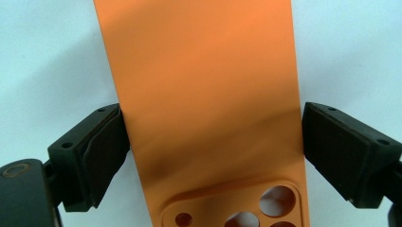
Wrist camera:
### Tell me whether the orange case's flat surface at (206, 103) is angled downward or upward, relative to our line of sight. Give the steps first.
Normal (right, down, forward): x=0.04, y=0.20, z=-0.98
Result: downward

